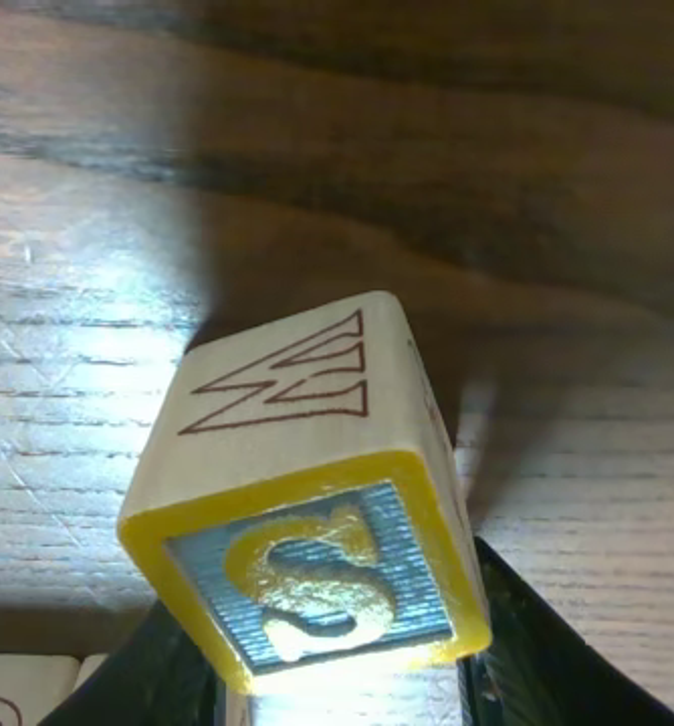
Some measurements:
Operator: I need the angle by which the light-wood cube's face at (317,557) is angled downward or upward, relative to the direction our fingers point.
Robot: 4° down
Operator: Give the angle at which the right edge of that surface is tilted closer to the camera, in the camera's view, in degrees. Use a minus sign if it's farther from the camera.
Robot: 0
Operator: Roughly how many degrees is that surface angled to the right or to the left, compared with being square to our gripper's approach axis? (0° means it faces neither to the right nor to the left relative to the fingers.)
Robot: 0°
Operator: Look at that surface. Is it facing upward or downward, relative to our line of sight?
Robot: down
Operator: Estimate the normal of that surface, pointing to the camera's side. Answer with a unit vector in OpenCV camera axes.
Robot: [0.02, 0.49, -0.87]
